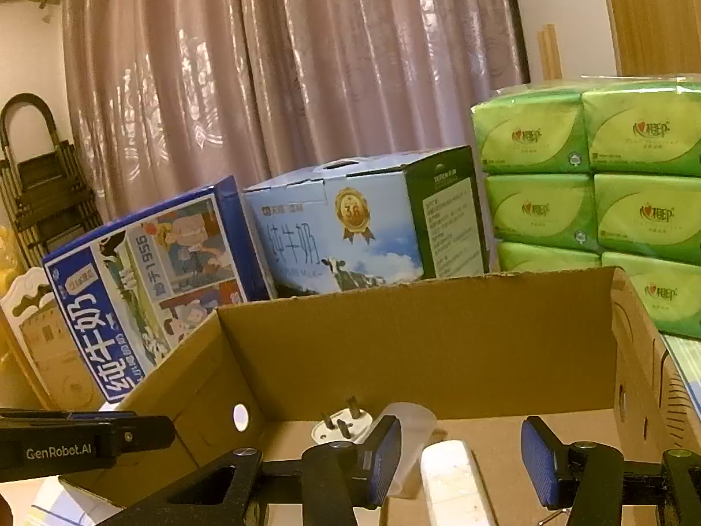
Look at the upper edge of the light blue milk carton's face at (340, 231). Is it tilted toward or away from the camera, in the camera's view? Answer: toward the camera
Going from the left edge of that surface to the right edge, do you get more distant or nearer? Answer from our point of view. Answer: nearer
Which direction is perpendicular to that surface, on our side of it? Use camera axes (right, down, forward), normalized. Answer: x=-0.66, y=0.38, z=-0.64
